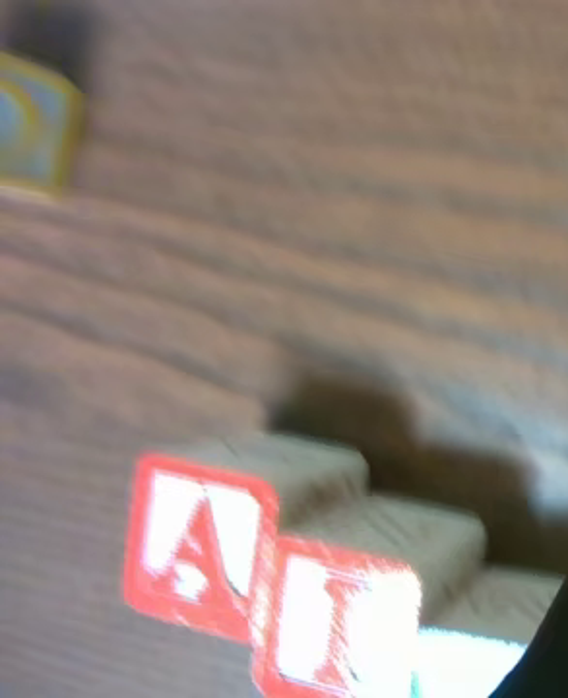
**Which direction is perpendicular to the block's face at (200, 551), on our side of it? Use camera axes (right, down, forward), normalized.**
[-0.62, -0.02, -0.78]

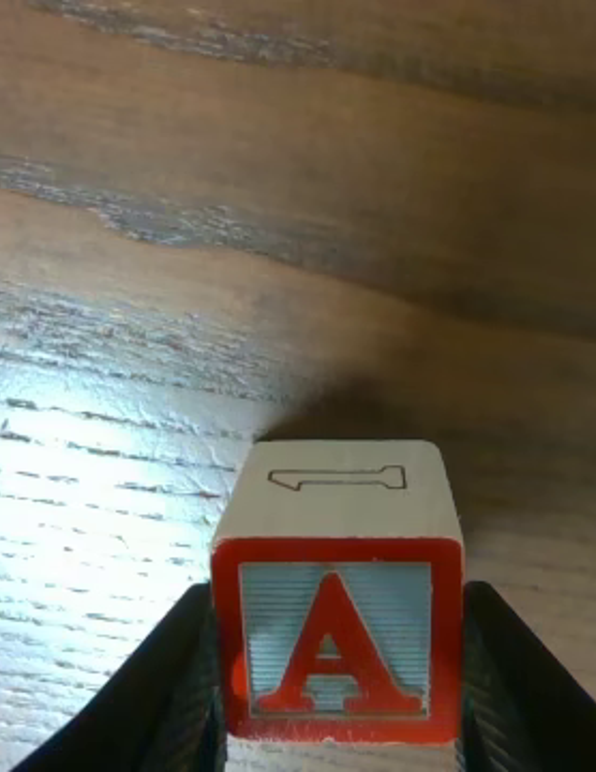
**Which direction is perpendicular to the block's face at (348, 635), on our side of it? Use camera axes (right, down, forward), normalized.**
[-0.10, 0.19, -0.98]

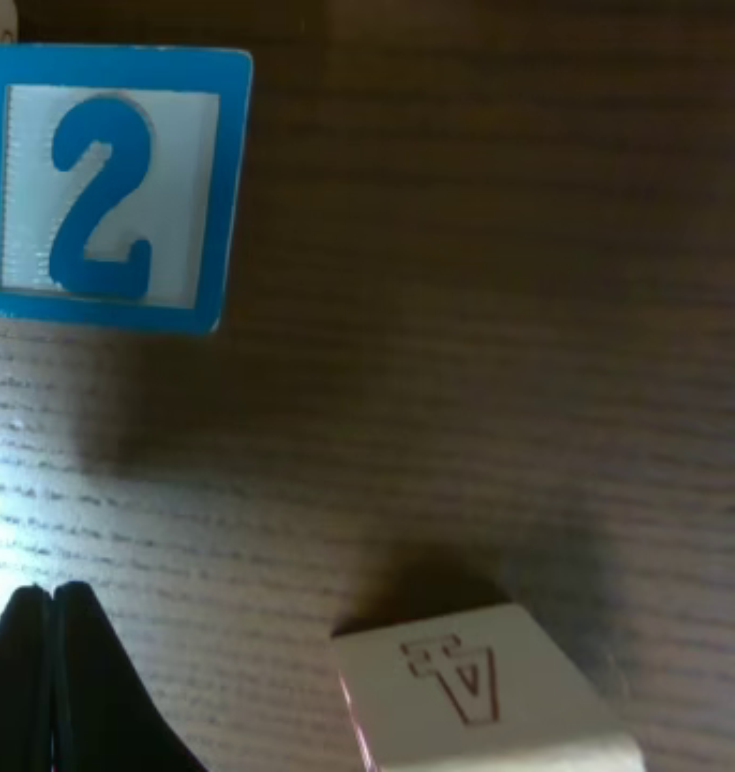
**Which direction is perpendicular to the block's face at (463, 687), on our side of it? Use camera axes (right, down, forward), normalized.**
[-0.22, -0.91, -0.36]

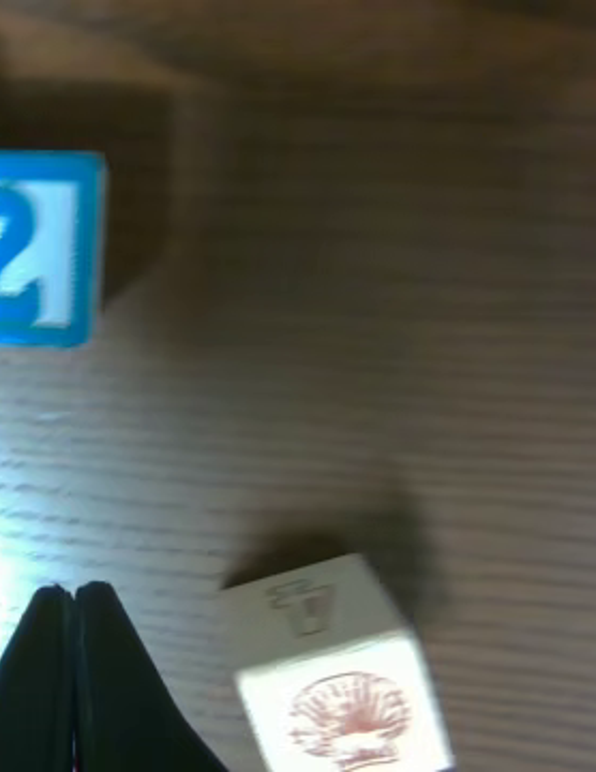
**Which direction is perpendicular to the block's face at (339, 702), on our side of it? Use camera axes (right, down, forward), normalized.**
[0.19, 0.29, -0.94]

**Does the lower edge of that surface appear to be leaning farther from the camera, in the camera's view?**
yes

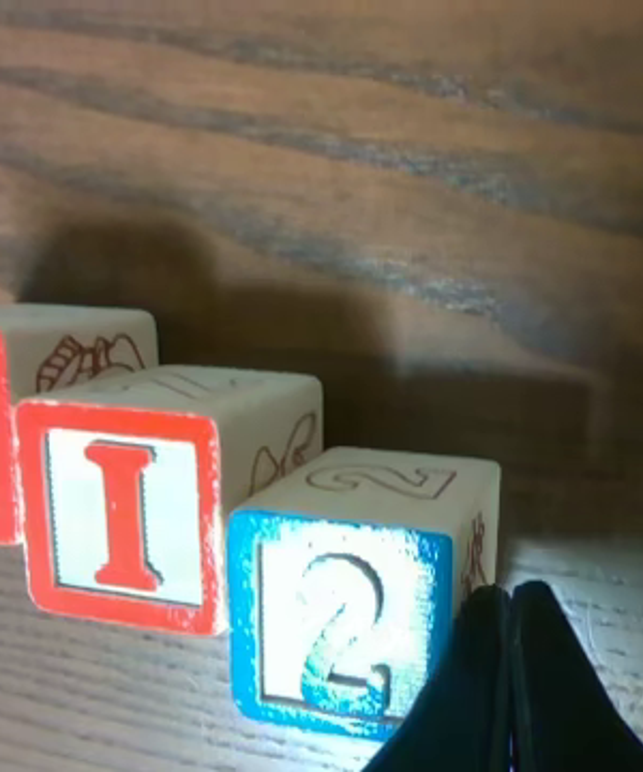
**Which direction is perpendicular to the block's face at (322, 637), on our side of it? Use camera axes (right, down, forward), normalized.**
[-0.43, 0.10, -0.90]

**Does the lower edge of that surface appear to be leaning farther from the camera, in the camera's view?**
yes

